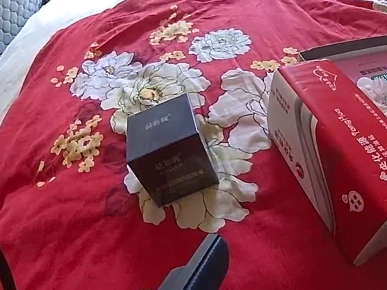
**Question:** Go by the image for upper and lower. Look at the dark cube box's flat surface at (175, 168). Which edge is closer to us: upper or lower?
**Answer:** Upper.

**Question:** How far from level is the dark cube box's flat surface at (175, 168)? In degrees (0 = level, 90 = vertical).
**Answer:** 79°.

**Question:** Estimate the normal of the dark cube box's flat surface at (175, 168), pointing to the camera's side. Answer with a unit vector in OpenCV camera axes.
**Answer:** [0.18, 0.57, -0.80]

